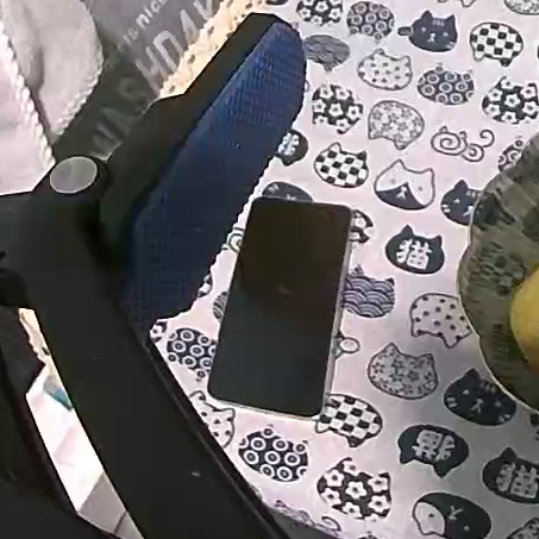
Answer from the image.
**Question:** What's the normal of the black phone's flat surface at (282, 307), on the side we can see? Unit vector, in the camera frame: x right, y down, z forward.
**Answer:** (-0.29, -0.43, -0.85)

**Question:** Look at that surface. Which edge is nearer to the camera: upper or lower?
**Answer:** Lower.

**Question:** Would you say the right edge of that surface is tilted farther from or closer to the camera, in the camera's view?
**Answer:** Closer.

